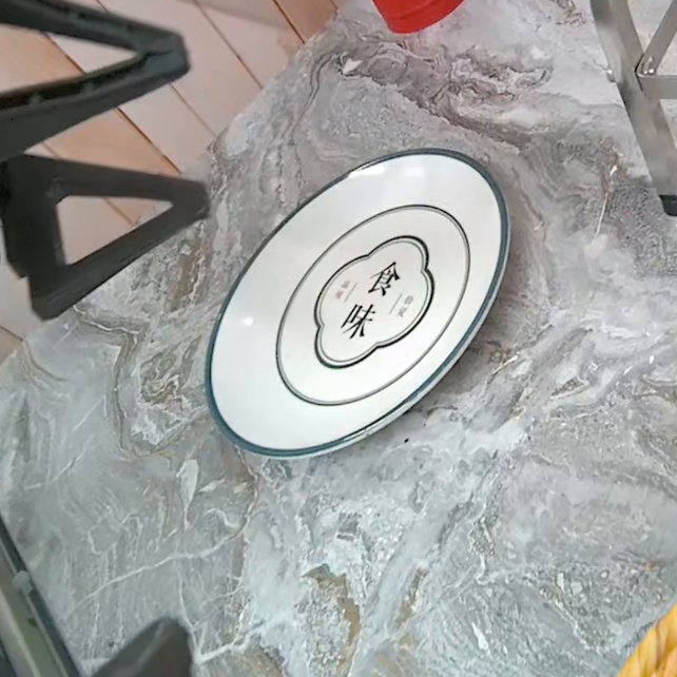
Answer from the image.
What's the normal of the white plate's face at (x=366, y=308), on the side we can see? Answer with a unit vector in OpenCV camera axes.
x=-0.56, y=-0.55, z=-0.63

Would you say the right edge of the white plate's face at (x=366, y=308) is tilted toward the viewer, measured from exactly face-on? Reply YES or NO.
YES

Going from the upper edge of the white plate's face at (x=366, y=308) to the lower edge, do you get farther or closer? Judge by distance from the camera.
Closer.

